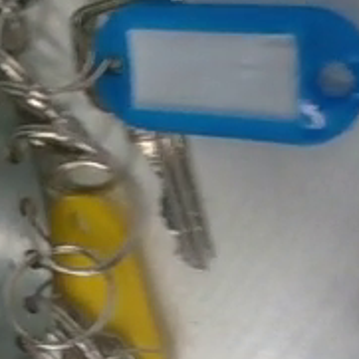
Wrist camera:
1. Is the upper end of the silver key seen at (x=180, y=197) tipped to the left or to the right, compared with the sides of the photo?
left
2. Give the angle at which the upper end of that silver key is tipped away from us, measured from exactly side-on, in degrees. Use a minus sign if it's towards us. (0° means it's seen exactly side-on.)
-15
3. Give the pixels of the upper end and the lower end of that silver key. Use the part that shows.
(x=159, y=123) and (x=201, y=269)
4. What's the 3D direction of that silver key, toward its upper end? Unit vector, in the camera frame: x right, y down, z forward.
(-0.29, -0.93, -0.24)
